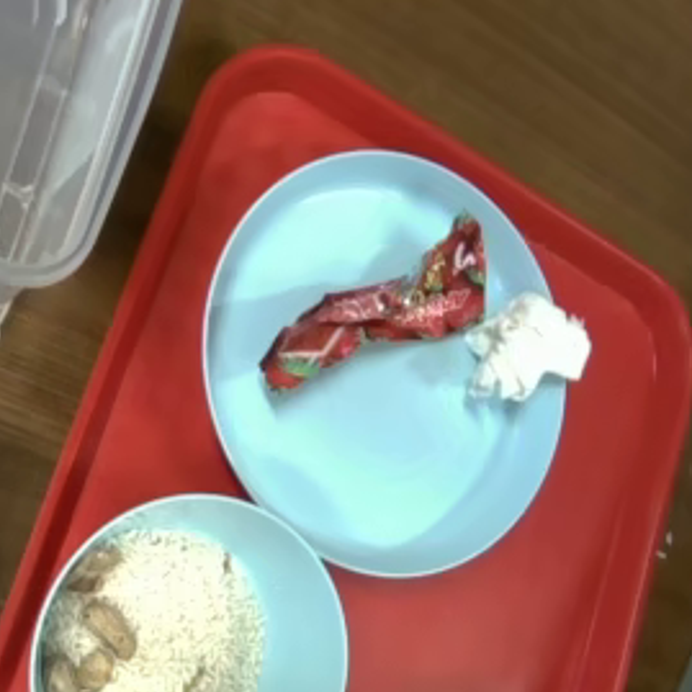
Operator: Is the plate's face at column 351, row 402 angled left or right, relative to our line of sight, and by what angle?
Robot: 32 deg right.
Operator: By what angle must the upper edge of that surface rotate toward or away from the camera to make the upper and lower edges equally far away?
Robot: Turn it 6 deg toward the camera.
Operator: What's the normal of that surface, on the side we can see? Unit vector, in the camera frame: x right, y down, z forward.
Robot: x=0.53, y=-0.15, z=-0.84
